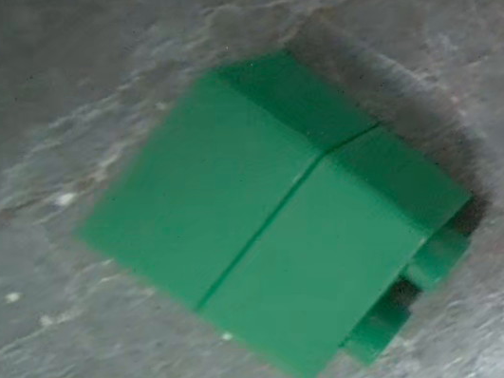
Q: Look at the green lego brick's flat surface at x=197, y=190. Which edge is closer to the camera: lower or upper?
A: upper
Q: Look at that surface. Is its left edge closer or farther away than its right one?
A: farther away
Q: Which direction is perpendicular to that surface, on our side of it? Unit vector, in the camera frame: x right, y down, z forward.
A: x=-0.55, y=0.29, z=-0.78
